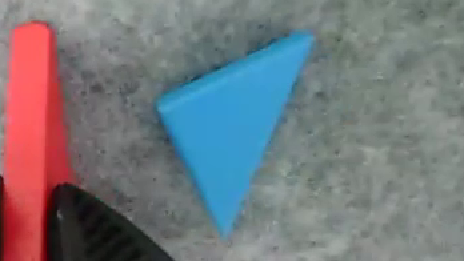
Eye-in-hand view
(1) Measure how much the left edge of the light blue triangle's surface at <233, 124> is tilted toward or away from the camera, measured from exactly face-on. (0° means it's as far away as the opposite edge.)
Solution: 17 deg toward
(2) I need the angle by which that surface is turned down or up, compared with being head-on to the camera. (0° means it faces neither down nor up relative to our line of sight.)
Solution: 21 deg down
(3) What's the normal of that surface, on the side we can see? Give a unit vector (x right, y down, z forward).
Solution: x=0.28, y=0.35, z=-0.89
